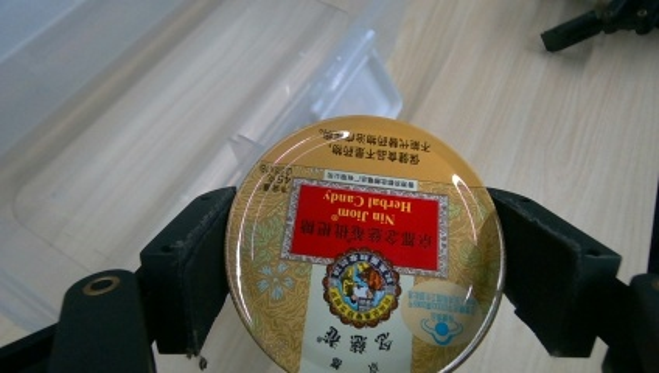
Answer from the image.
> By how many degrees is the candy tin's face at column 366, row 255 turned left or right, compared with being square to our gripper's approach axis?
Right by 3 degrees.
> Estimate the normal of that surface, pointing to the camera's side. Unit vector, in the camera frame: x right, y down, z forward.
x=0.04, y=-0.31, z=-0.95
